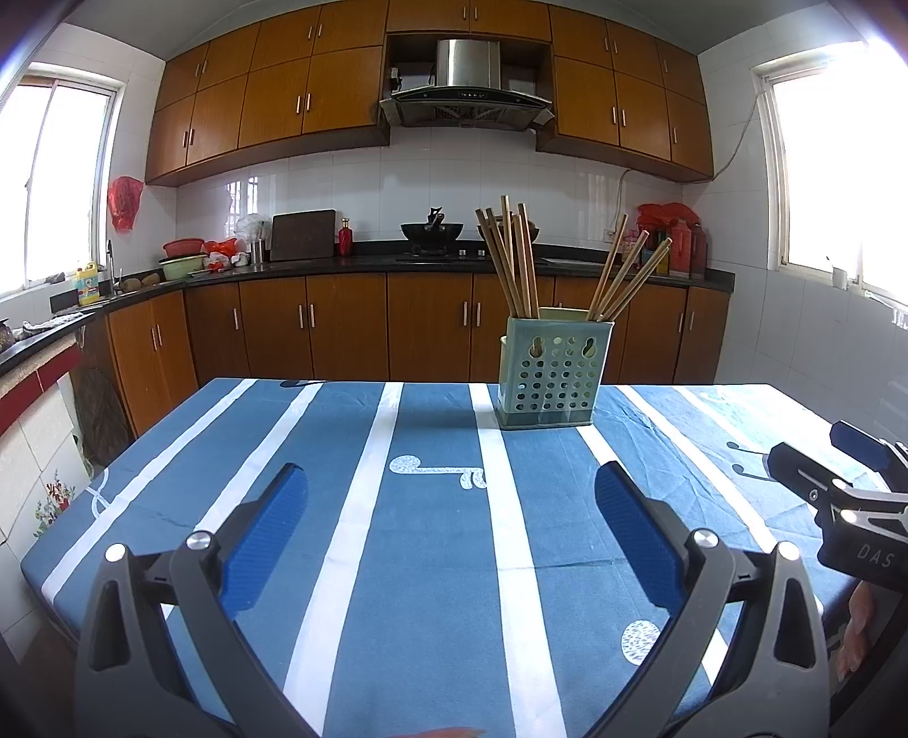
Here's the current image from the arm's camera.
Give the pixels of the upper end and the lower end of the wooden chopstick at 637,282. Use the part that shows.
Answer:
670,238 and 603,324
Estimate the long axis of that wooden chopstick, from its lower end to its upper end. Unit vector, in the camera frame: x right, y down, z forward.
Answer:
[0.43, -0.67, -0.60]
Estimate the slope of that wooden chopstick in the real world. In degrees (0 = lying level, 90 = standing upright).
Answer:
58°.
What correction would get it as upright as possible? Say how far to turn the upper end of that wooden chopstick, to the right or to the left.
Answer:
Turn it 31° left.
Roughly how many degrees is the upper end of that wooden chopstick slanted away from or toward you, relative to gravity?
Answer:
6° toward.
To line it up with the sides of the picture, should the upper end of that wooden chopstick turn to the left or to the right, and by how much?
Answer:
Turn it 38° left.
